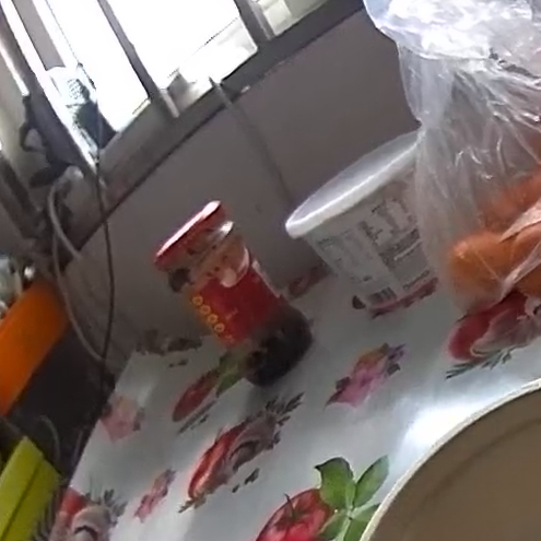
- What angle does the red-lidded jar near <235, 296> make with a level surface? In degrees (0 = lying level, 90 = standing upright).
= 87 degrees
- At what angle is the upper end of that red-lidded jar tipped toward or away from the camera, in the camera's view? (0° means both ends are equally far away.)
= 11 degrees toward
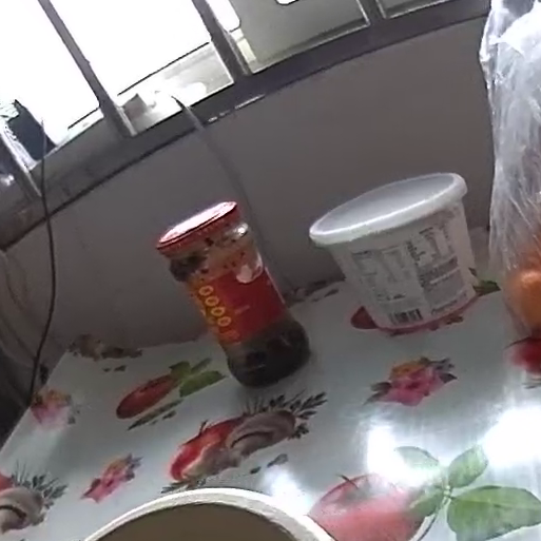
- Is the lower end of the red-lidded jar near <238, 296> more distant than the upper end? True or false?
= true
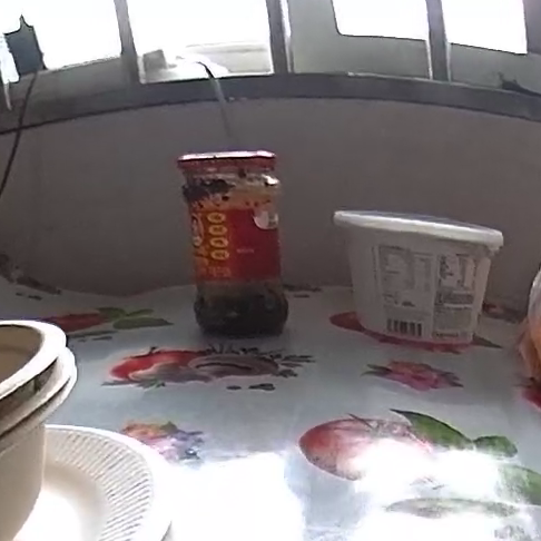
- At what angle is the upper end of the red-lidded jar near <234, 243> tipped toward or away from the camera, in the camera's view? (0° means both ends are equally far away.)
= 8 degrees toward
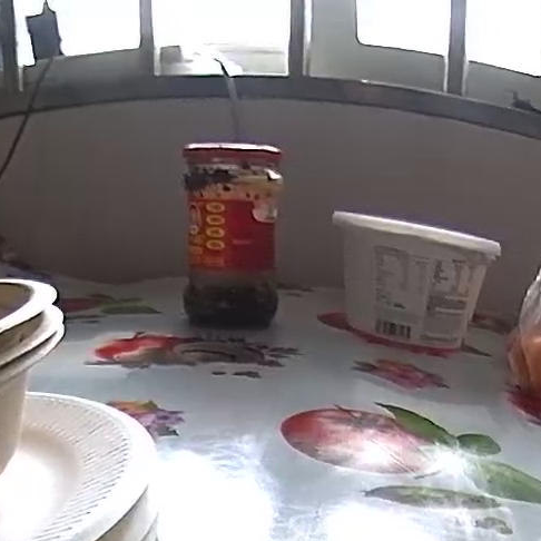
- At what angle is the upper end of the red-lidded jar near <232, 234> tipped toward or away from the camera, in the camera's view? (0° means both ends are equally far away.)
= 7 degrees toward
